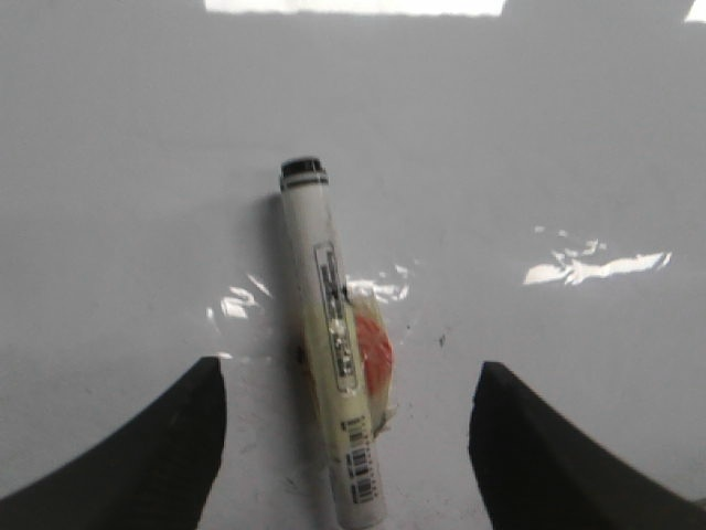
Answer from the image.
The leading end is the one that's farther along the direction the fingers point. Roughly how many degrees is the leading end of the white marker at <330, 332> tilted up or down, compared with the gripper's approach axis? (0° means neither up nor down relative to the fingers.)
67° up
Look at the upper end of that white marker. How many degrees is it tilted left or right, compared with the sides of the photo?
10° left
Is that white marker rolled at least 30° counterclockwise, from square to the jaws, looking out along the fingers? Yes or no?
no
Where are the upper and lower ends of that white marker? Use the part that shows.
<299, 158> and <364, 527>
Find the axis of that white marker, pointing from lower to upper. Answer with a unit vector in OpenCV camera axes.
x=-0.18, y=-0.98, z=0.01
